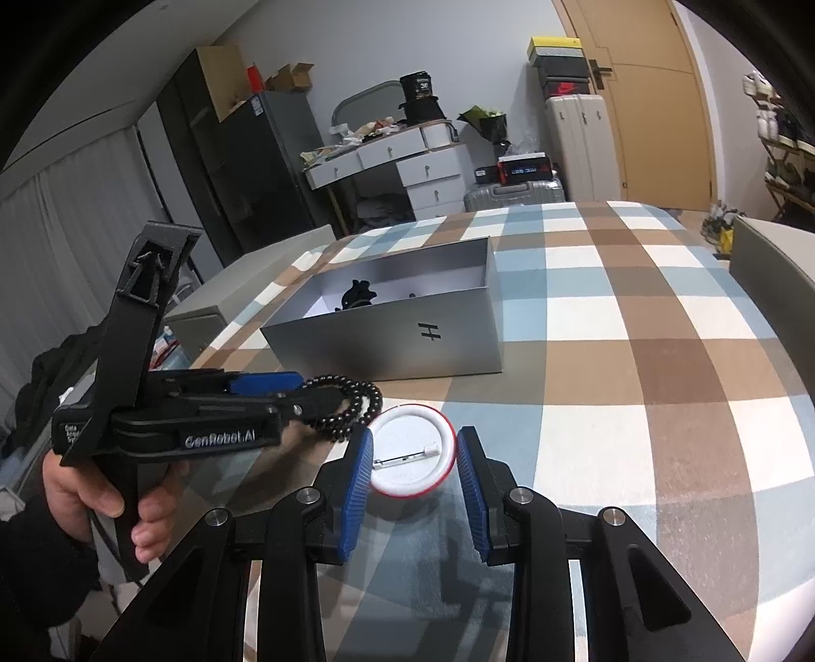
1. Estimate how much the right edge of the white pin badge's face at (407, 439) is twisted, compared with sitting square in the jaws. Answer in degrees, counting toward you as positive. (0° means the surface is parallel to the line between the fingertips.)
8
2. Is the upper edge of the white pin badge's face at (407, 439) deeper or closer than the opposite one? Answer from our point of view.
Deeper
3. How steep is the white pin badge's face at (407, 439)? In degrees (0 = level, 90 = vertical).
17°
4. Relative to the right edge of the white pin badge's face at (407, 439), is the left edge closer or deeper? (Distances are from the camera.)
Deeper
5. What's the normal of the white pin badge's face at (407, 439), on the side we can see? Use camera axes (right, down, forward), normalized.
[-0.15, -0.67, -0.73]
